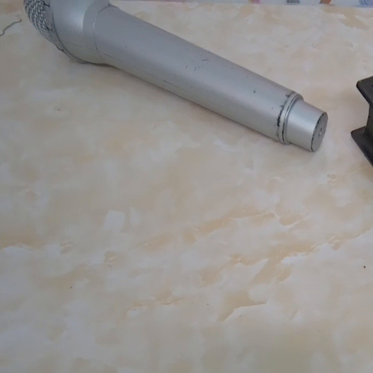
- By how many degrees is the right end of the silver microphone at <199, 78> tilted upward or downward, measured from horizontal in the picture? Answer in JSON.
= {"direction": "down", "degrees": 24}
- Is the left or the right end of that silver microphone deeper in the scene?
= left
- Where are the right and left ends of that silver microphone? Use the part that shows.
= <324, 132> and <24, 2>
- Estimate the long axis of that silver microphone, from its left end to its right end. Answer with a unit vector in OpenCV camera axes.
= x=0.80, y=0.32, z=-0.51
